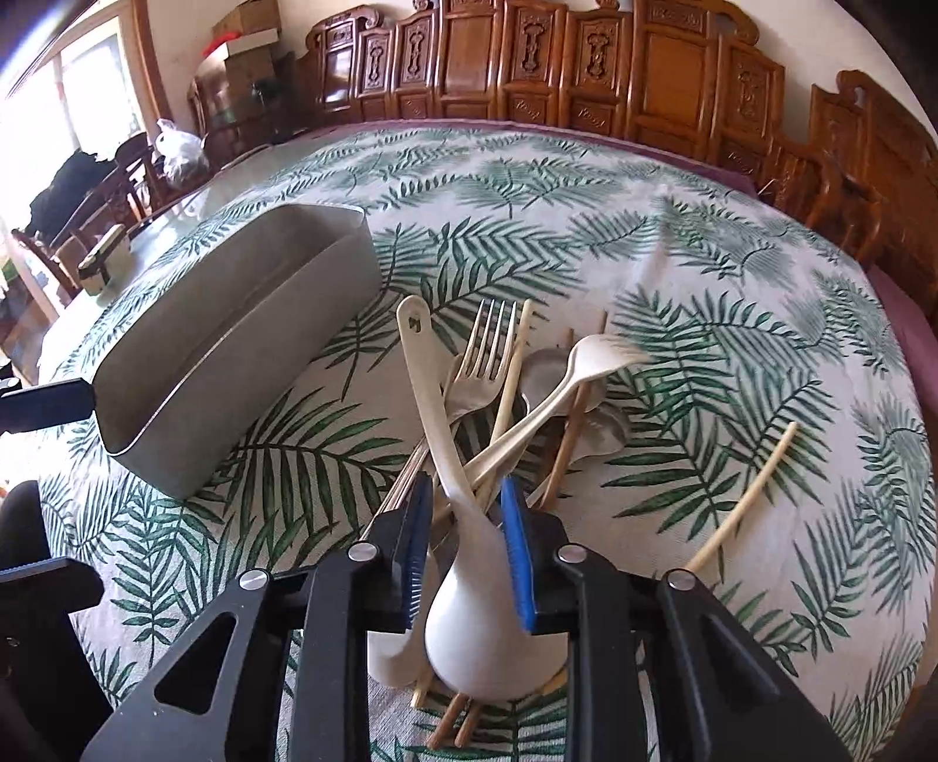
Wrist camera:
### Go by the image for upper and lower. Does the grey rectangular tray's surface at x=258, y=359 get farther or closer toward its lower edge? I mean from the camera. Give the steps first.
Normal (right, down, forward): x=0.85, y=0.39, z=-0.35
Result: farther

